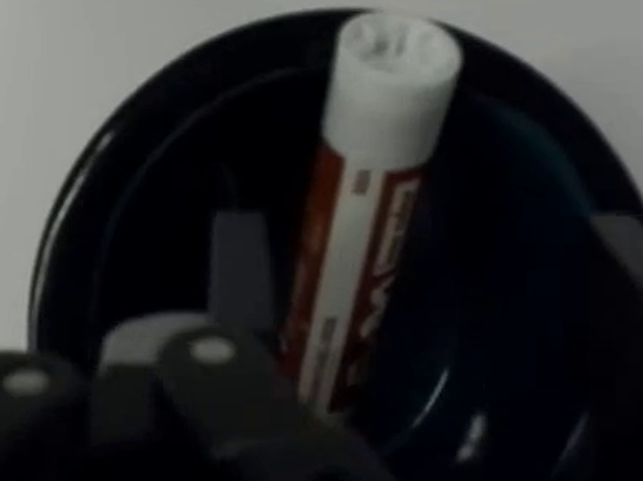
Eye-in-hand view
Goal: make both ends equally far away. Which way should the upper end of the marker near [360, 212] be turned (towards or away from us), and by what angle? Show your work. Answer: Ends: upper [414, 18]; lower [307, 406]
Axis, lower to upper (right, down, forward): x=0.18, y=-0.71, z=-0.68
Result: Turn it 42° away from us
